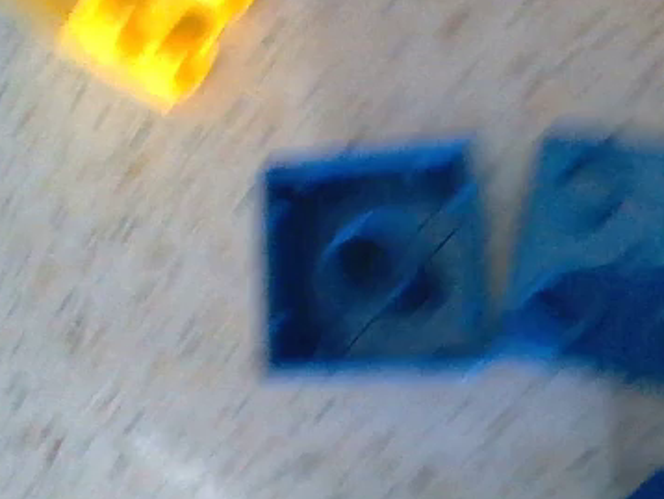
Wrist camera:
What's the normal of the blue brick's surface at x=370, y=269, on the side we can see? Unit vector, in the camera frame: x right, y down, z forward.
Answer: [-0.28, -0.17, -0.95]
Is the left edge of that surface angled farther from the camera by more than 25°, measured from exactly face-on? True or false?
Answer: false
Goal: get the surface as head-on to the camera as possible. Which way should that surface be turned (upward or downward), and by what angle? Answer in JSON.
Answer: {"turn": "down", "degrees": 8}
